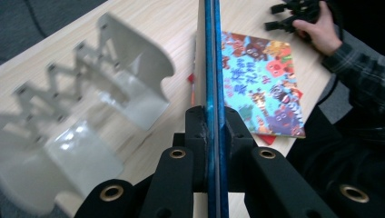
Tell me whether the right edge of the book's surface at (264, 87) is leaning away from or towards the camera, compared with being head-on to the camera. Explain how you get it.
Normal (right, down, forward): x=0.16, y=-0.39, z=-0.91
Result: Away
